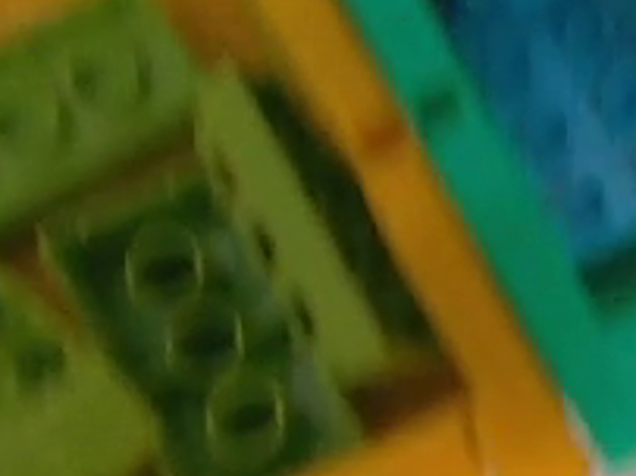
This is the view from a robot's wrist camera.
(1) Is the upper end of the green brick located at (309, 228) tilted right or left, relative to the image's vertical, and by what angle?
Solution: 31° left.
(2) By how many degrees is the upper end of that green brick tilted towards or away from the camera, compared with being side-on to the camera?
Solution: 23° away.
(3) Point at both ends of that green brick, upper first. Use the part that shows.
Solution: (216, 70) and (398, 378)
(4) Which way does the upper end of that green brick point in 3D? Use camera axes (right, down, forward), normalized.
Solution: [-0.44, -0.82, 0.37]
